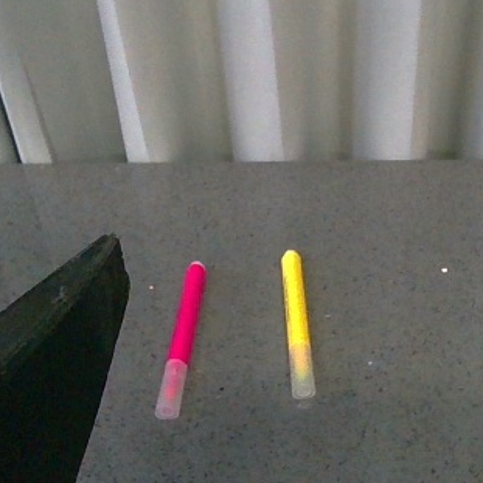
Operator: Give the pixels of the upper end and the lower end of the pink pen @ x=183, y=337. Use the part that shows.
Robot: x=199, y=261 and x=165, y=419
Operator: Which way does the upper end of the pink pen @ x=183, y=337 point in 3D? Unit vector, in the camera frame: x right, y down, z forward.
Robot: (0.10, -0.71, 0.69)
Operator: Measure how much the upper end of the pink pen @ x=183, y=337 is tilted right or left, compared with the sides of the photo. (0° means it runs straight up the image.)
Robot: Right by 12 degrees
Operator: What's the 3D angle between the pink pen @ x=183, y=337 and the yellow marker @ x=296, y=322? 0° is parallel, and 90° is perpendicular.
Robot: 7 degrees
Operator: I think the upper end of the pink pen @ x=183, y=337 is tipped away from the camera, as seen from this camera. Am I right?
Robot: Yes
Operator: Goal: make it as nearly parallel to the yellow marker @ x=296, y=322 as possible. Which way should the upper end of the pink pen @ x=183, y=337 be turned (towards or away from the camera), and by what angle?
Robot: Turn it away from the camera by 4 degrees
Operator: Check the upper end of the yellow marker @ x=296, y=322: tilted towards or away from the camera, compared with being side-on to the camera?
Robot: Away from the camera
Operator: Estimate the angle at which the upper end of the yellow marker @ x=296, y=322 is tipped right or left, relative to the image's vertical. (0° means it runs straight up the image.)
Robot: Left by 5 degrees
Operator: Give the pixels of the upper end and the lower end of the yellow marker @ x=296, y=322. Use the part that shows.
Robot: x=290, y=250 and x=304, y=398
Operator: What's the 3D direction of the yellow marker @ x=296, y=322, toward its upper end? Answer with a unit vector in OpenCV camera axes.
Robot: (-0.01, -0.68, 0.74)
